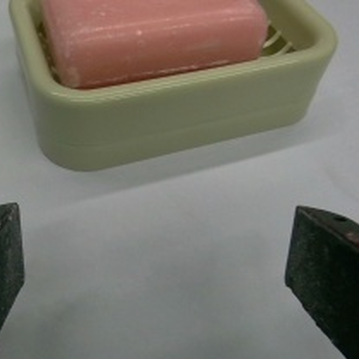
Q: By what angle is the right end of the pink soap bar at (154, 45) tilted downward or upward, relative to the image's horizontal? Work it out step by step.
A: Ends: right (266, 37); left (48, 53)
Result: Upward by 4°.
